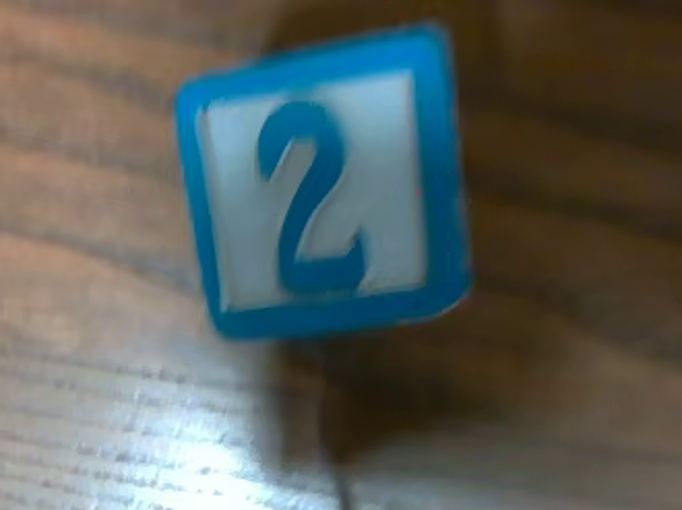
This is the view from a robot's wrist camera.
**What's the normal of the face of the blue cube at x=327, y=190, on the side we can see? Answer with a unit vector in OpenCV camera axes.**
x=-0.03, y=0.09, z=-1.00

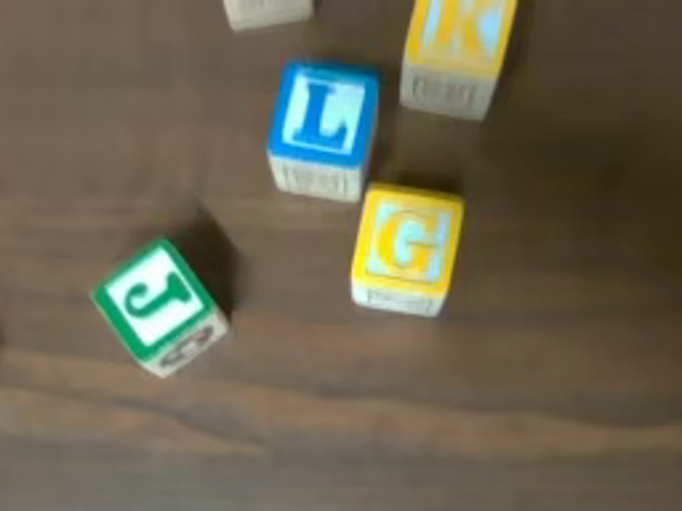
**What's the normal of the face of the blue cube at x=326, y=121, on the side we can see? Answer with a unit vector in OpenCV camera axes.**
x=-0.03, y=-0.30, z=-0.95

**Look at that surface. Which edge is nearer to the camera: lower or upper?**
the lower edge

